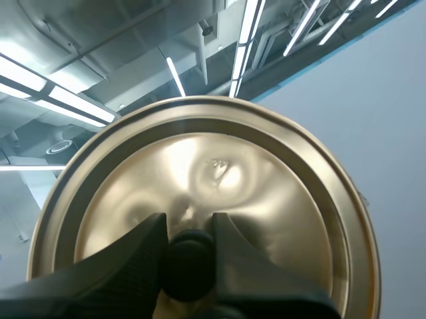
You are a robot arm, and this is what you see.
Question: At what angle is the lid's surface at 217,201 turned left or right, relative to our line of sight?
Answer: left by 3°

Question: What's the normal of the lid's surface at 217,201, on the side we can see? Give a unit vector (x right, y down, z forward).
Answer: x=-0.07, y=-0.18, z=-0.98

